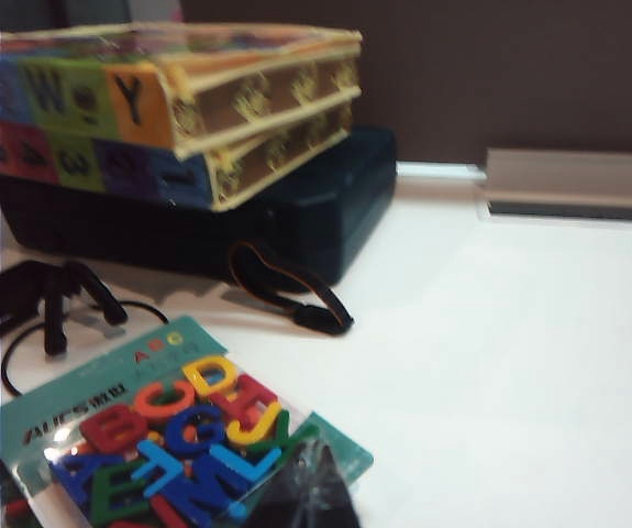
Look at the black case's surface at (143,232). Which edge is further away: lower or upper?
lower
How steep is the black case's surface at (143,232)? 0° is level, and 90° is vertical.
86°
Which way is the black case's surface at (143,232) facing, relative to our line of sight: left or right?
left
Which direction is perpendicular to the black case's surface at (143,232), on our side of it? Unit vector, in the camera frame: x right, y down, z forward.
x=-0.37, y=0.51, z=-0.78
